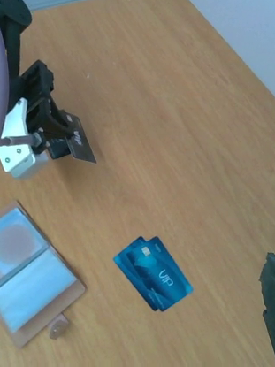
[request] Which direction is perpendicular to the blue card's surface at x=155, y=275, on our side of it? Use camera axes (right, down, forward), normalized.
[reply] [0.18, -0.43, -0.89]
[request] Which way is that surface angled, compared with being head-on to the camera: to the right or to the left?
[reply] right
